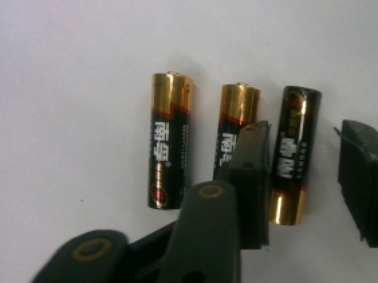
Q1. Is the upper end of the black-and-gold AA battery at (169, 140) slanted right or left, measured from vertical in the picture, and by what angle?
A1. 3 degrees right

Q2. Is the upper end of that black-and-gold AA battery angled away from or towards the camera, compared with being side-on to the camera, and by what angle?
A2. 5 degrees towards the camera

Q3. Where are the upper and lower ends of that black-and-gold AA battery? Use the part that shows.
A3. (173, 72) and (165, 208)

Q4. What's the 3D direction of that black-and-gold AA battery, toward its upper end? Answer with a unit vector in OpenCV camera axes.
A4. x=0.06, y=-0.99, z=-0.08

